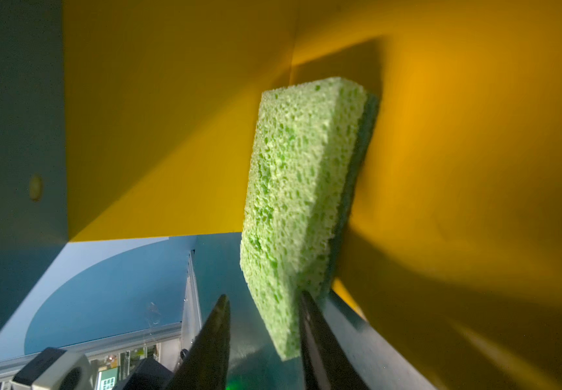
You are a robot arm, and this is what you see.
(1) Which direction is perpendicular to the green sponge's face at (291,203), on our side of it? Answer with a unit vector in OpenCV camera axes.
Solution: (-0.84, -0.02, -0.54)
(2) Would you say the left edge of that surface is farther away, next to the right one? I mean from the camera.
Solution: yes
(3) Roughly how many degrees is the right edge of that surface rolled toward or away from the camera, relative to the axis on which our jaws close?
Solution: 63° toward
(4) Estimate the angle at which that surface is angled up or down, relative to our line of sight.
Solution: 0°
